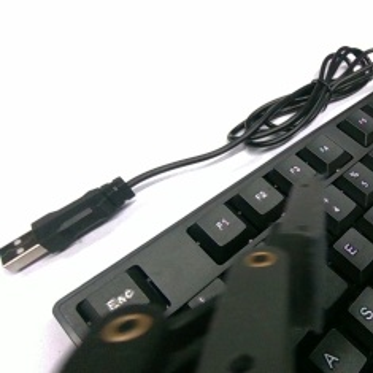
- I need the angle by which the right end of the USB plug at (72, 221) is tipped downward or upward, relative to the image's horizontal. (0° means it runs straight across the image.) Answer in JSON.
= {"direction": "up", "degrees": 32}
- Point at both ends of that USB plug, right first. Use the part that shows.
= (128, 185) and (3, 265)
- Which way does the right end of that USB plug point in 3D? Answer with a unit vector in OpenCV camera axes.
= x=0.78, y=-0.60, z=0.18
